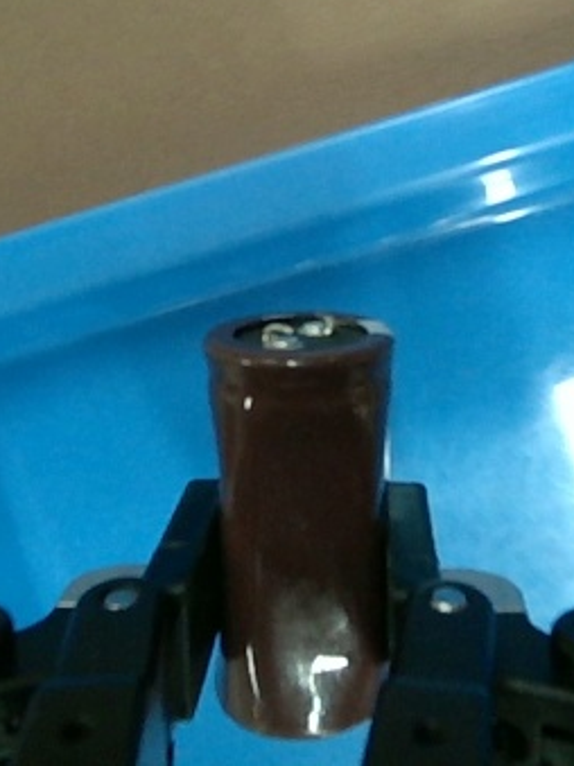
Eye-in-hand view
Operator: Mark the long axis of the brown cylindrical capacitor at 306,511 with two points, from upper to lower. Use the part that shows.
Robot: 303,314 and 310,735
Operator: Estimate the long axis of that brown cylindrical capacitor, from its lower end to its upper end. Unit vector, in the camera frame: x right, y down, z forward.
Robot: [-0.02, -0.97, -0.25]
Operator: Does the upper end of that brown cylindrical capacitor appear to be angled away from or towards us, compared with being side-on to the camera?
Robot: Towards us.
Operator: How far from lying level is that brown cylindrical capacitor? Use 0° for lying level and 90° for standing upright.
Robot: 2 degrees.
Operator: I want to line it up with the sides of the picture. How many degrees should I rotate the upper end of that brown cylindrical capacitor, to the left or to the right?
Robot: Turn it 1 degree to the right.
